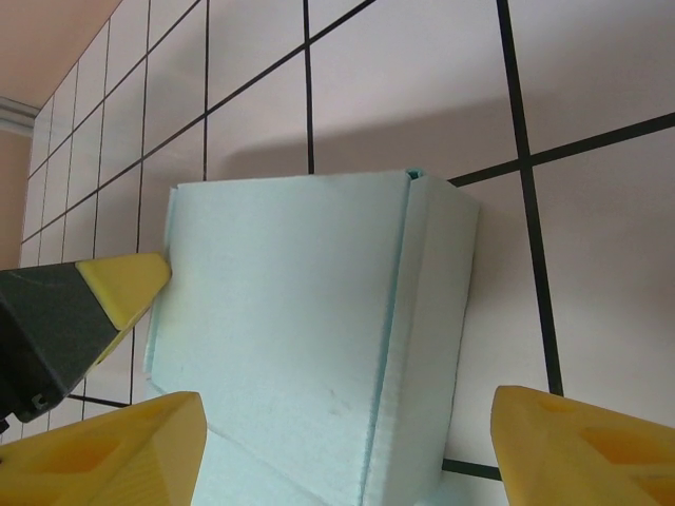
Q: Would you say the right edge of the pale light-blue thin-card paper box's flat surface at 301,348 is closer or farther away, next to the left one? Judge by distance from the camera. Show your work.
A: Normal (right, down, forward): [-0.65, -0.12, -0.75]
Result: closer
